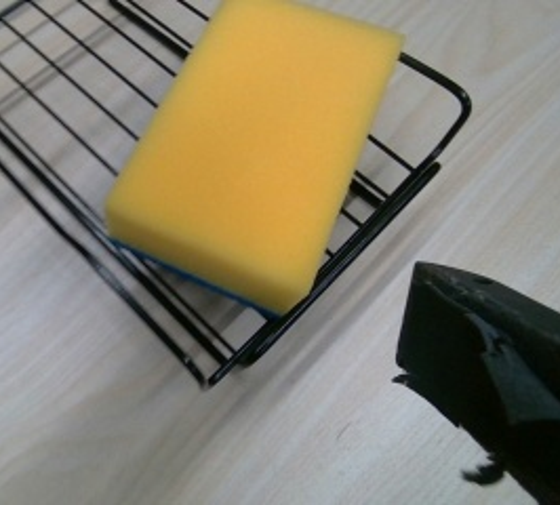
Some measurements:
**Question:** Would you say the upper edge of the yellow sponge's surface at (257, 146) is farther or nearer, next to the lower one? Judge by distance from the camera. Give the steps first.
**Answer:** Normal (right, down, forward): x=0.24, y=-0.35, z=-0.91
Result: farther

